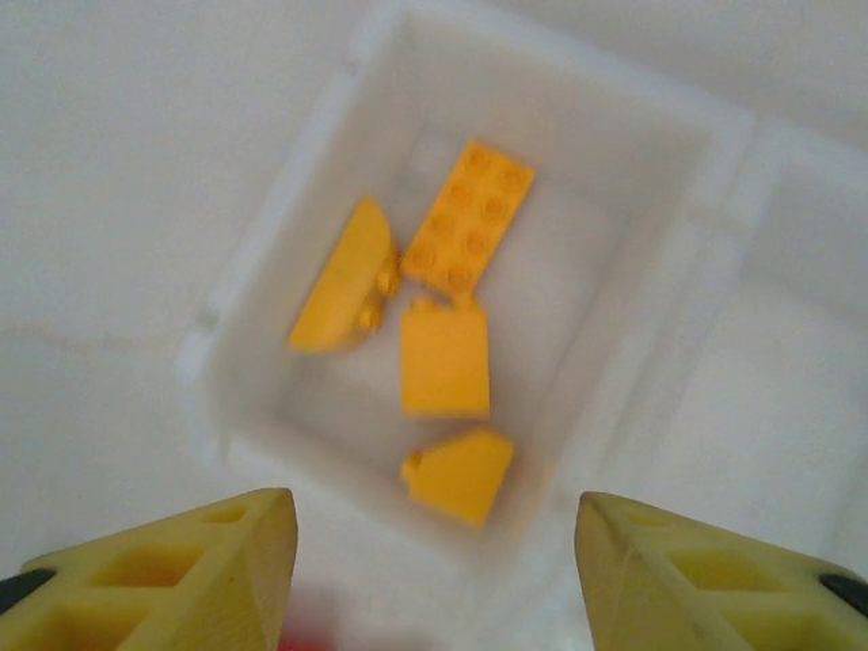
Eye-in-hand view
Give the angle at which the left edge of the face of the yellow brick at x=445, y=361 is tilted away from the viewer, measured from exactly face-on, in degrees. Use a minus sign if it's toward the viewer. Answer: 3
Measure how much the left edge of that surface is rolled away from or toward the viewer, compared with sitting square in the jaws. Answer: 4° away from the viewer.
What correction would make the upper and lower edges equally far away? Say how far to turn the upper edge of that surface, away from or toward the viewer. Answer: Turn it 6° toward the viewer.
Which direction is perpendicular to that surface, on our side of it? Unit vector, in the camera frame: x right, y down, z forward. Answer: (-0.07, -0.17, -0.98)
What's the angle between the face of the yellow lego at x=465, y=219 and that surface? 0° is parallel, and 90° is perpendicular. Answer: 7°.
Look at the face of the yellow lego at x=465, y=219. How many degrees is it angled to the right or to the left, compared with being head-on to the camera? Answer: 5° to the right.
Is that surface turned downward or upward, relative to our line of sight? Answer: Upward.
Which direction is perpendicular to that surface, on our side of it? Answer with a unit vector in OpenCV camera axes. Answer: (0.03, -0.10, -0.99)
